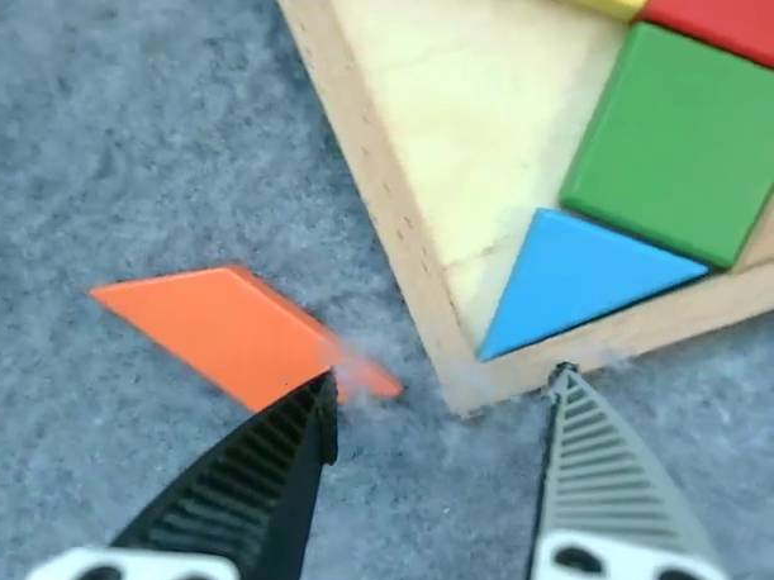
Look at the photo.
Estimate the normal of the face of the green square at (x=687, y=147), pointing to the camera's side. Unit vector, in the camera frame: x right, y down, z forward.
x=-0.15, y=0.16, z=-0.98
